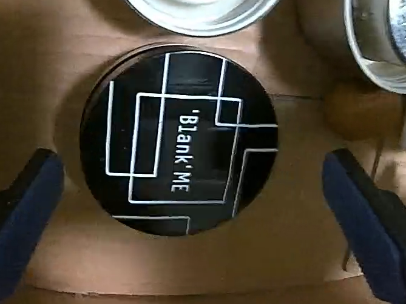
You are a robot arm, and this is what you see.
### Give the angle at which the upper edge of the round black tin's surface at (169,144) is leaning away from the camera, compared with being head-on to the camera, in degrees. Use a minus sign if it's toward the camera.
-23

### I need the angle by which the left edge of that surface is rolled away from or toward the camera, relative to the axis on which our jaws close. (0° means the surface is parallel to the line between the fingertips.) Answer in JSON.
{"direction": "toward", "degrees": 9}

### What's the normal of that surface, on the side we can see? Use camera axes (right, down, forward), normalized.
x=0.20, y=0.41, z=-0.89

